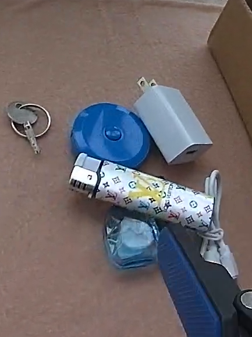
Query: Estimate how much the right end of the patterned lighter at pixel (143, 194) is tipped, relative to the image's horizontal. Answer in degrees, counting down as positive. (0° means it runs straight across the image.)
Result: 19
